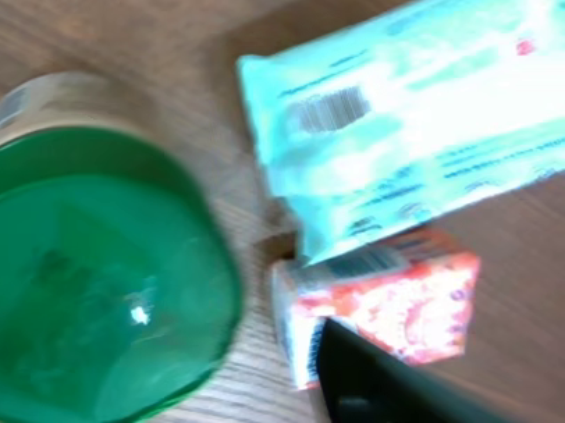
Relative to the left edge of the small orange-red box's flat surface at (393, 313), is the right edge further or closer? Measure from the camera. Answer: Further.
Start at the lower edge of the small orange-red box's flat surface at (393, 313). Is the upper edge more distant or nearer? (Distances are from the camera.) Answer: Nearer.
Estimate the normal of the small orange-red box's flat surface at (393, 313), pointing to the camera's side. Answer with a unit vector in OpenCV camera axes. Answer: [0.38, 0.47, -0.80]
